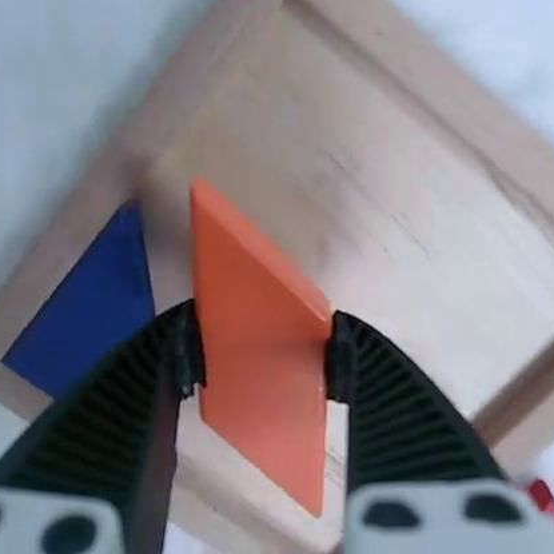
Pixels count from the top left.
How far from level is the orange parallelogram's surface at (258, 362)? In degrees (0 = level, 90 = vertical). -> 13°
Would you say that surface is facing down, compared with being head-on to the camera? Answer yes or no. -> yes
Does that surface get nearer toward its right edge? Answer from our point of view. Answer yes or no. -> yes
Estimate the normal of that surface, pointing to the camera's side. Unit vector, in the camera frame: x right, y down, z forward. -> (-0.15, 0.50, -0.85)
